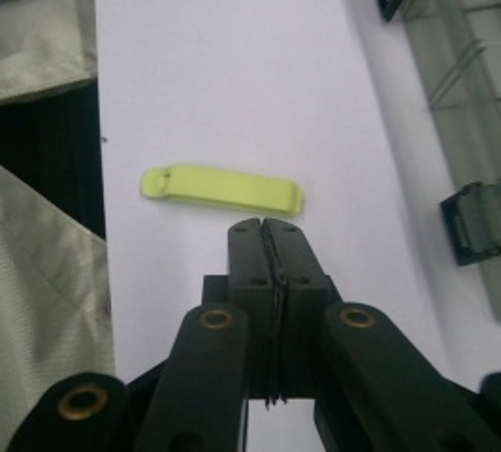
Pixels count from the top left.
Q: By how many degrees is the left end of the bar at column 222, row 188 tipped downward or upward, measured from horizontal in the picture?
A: Up by 8 deg.
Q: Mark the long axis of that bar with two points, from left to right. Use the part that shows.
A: column 141, row 177 and column 303, row 199
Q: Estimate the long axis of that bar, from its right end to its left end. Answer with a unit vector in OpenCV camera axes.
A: x=-0.99, y=-0.15, z=0.02
